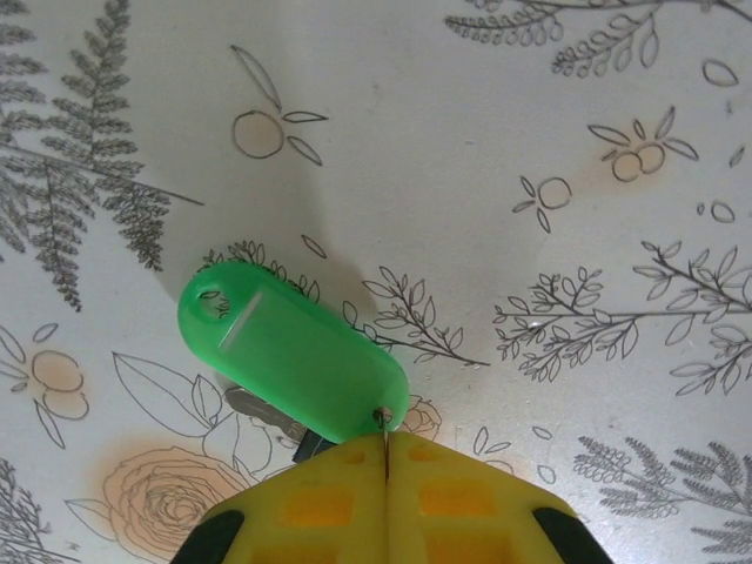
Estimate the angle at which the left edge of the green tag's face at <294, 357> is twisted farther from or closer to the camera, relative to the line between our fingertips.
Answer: 3° closer to the camera
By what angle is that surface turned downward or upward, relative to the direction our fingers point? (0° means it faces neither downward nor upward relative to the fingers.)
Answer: 10° upward
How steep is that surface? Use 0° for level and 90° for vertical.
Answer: 8°
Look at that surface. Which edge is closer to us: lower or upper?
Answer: the upper edge
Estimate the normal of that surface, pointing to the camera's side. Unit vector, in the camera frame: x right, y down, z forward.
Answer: (0.05, 0.25, -0.97)
